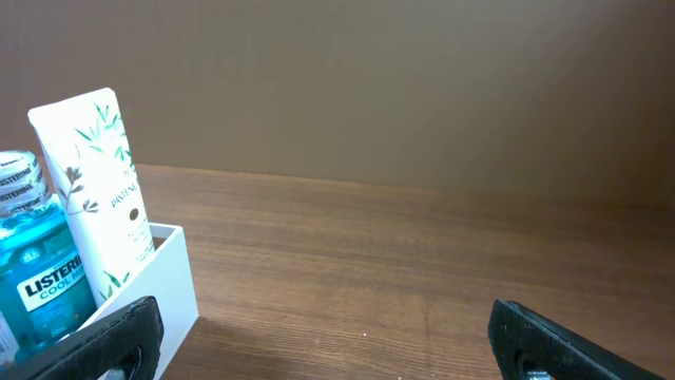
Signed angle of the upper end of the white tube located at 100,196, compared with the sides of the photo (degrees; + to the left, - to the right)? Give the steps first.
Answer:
Ends: upper 72,90; lower 127,296
Result: 15
